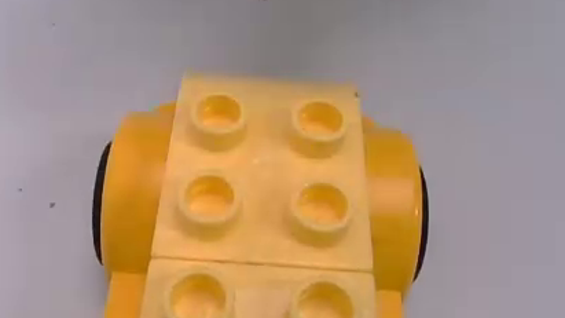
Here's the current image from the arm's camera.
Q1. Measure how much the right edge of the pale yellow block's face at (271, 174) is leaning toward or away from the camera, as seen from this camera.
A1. 7 degrees away.

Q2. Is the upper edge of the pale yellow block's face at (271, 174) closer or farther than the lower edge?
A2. Farther.

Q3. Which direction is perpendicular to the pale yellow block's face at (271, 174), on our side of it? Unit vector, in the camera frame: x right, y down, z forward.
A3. x=0.11, y=-0.61, z=-0.78

